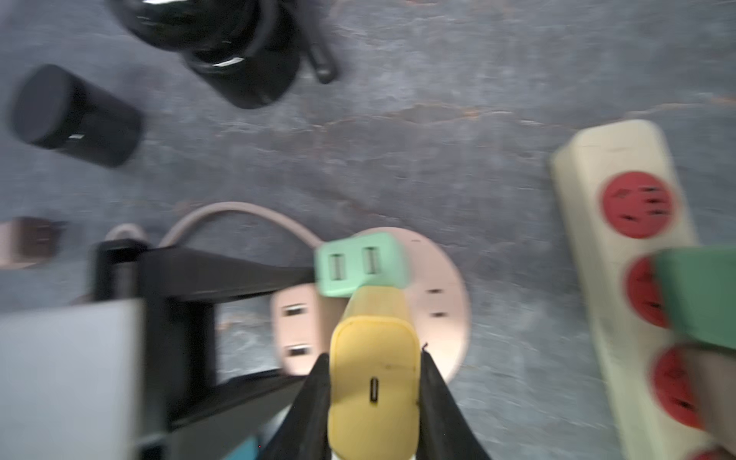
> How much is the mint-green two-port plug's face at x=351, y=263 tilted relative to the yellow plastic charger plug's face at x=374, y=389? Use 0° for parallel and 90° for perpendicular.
8°
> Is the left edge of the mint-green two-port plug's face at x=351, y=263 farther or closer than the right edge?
Farther
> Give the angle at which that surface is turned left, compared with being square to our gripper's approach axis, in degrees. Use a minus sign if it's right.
11
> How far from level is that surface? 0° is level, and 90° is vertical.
4°
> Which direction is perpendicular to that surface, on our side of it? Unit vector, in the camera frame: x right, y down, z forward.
x=-0.16, y=-0.21, z=-0.96
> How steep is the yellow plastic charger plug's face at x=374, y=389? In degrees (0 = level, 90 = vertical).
8°
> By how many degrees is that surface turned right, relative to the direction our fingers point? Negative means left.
-4
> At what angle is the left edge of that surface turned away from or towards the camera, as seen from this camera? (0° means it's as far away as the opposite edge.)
3° away from the camera
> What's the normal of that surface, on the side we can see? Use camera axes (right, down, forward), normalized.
x=-0.07, y=-0.11, z=-0.99
